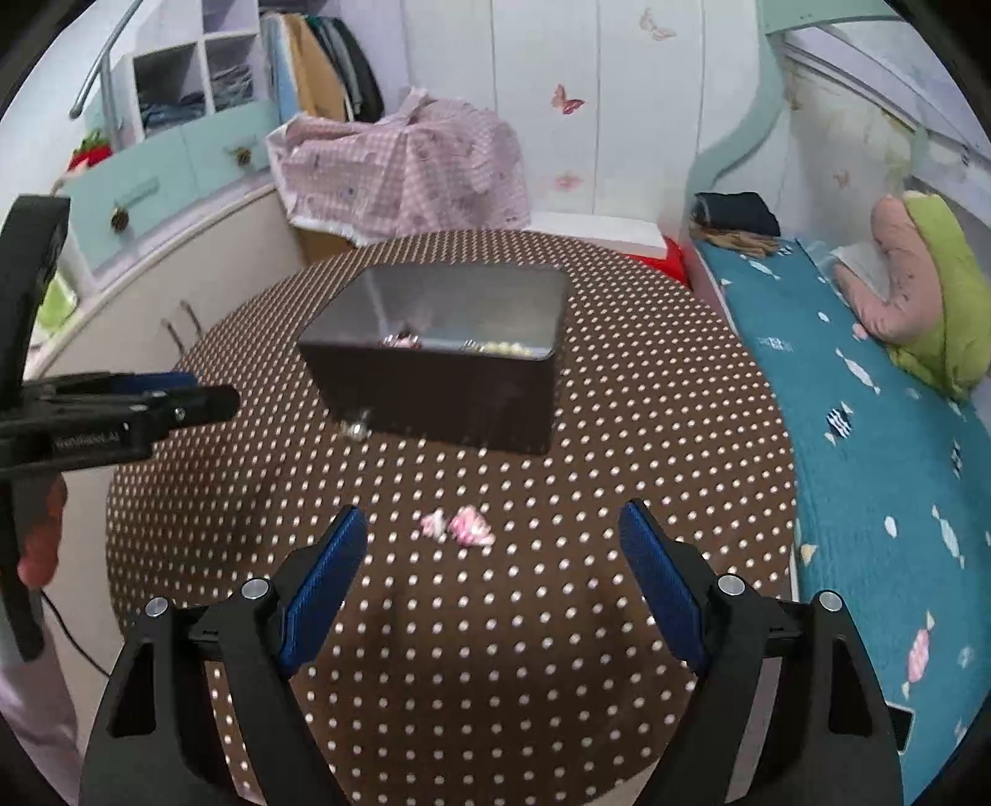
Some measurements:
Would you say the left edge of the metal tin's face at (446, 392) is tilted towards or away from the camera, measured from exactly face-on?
Away
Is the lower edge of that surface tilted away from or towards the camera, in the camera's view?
Away
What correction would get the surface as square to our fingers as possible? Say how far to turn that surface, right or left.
Turn it 18° right
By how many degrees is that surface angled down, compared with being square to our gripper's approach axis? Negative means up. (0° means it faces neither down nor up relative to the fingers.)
33
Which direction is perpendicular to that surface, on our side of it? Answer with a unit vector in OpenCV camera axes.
x=-0.25, y=0.69, z=-0.67
